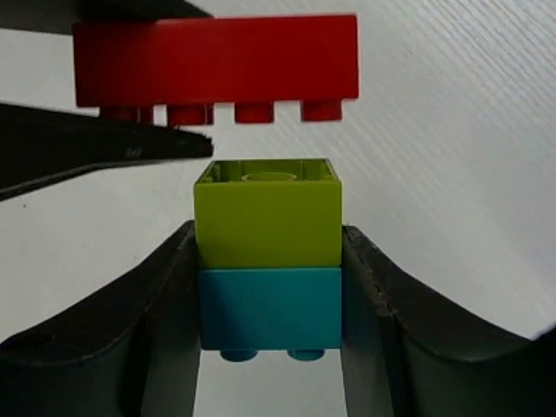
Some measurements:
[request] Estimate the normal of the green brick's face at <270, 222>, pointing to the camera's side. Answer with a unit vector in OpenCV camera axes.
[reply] x=-0.03, y=0.24, z=-0.97
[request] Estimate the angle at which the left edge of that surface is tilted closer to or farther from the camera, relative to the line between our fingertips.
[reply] farther from the camera by 2°
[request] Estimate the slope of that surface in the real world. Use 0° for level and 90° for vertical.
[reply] 22°
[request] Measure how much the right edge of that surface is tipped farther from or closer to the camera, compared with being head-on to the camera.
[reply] closer to the camera by 3°
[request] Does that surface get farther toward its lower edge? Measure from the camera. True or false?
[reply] true
